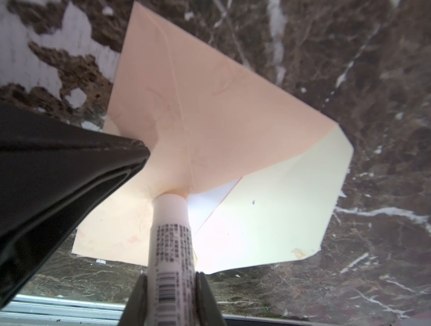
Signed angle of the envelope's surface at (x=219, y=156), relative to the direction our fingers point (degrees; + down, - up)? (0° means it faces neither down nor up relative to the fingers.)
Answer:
9
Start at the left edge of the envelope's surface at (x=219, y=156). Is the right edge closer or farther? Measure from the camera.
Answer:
farther
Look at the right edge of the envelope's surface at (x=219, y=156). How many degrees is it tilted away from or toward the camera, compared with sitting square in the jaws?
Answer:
3° away
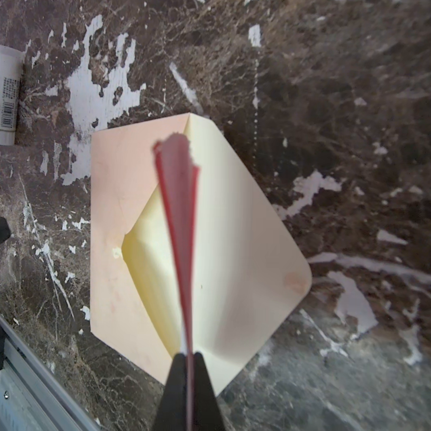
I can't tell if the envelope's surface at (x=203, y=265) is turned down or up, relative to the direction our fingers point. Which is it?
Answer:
up
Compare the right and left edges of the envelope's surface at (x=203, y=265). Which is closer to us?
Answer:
right
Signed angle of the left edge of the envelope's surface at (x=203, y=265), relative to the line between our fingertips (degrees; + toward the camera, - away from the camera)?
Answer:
-36
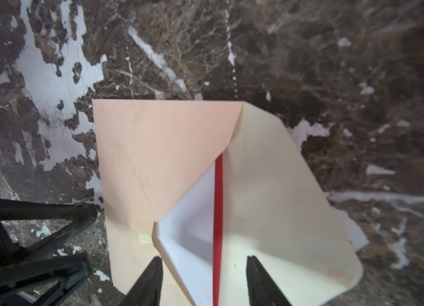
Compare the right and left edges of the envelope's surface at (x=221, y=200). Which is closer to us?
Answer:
right
